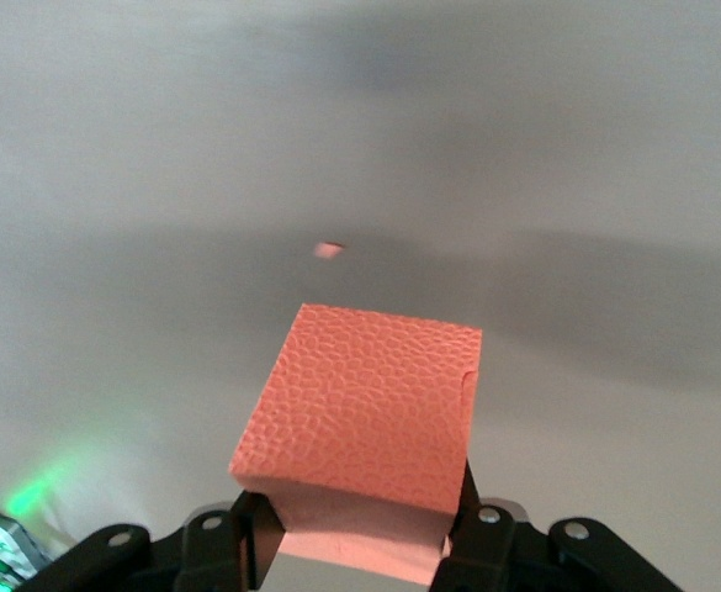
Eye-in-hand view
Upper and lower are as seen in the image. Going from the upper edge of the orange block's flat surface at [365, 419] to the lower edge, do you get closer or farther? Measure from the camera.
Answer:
Closer.
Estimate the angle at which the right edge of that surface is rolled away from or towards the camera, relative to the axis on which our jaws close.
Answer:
Towards by 1 deg.
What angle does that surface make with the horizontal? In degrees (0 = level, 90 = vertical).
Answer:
80 deg.
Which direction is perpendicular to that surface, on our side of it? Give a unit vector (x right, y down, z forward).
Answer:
x=-0.07, y=-0.72, z=-0.69
